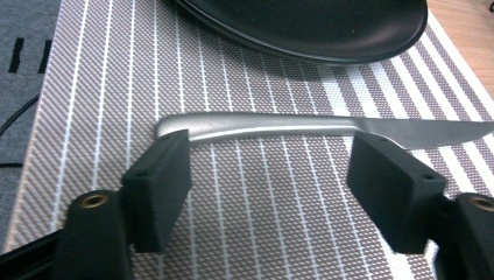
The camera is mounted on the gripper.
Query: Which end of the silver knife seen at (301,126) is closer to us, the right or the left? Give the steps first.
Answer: Ends: right (493,132); left (154,122)
Axis, left to right (right, down, forward): x=0.97, y=0.02, z=0.24
Result: the left end
